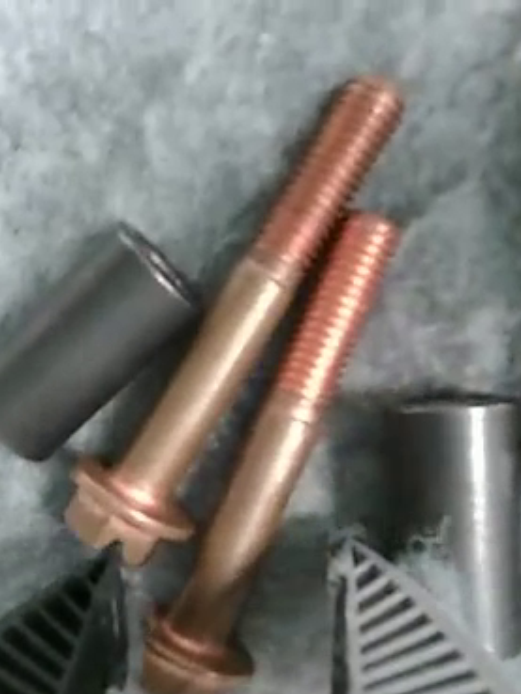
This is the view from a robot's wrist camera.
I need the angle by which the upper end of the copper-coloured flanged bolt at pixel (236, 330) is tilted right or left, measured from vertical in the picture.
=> 31° right.
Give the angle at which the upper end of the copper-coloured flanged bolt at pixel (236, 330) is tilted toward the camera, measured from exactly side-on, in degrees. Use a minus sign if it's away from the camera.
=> -3
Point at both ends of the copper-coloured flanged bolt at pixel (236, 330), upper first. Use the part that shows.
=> (385, 82) and (103, 553)
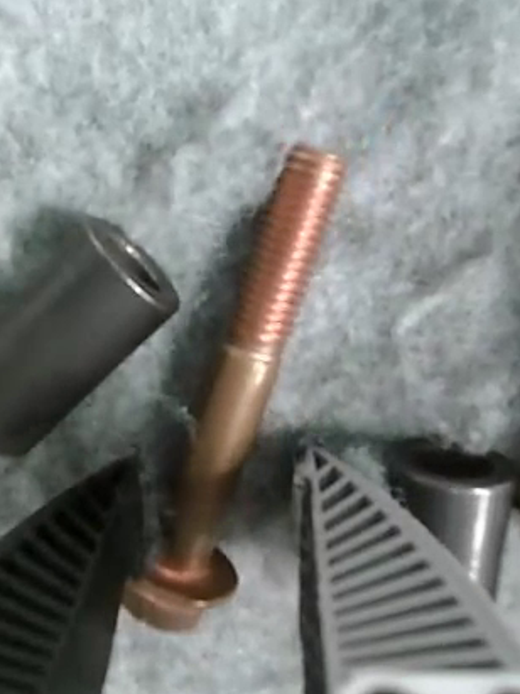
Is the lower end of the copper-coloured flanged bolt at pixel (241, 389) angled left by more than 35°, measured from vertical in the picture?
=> No.
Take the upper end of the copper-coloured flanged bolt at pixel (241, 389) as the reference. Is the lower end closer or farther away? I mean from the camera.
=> Farther away.
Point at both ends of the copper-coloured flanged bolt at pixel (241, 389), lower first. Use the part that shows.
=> (168, 631) and (314, 149)
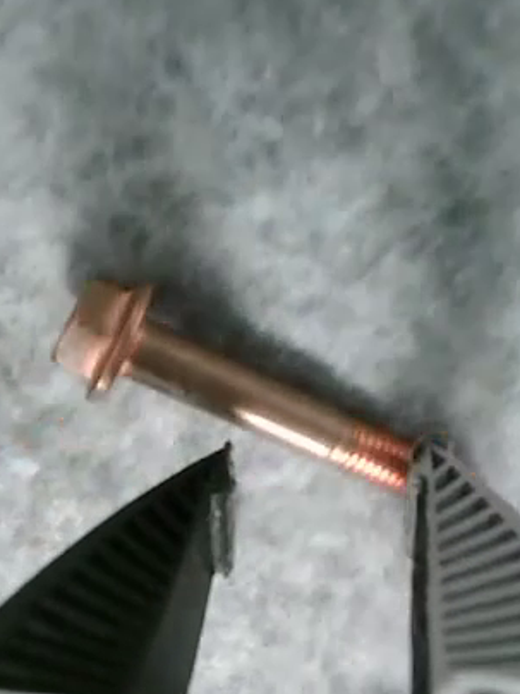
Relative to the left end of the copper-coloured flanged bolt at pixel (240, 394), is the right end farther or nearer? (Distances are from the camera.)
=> Farther.
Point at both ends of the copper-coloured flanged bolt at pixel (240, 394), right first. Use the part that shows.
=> (411, 472) and (69, 316)
